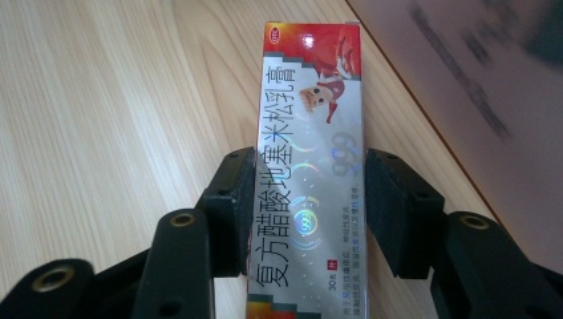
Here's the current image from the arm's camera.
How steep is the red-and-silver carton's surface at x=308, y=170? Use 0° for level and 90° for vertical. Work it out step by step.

Normal (right, down, forward): (-0.01, -0.24, -0.97)
Up: (-0.01, -0.25, -0.97)
Result: 1 degree.

